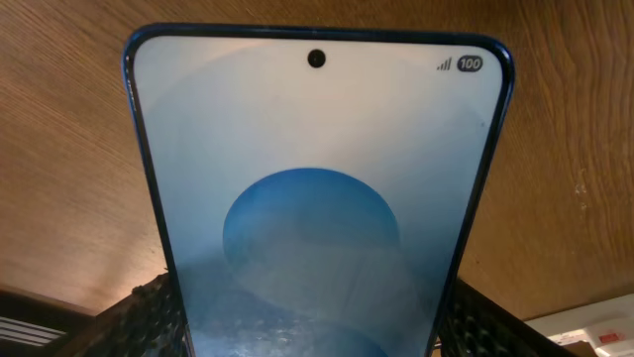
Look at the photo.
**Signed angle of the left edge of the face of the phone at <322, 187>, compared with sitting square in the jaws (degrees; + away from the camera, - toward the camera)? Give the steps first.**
Normal (right, down, forward): x=-0.04, y=0.43, z=-0.90
Line between the fingertips: x=1.00, y=0.01, z=0.00
Result: 2

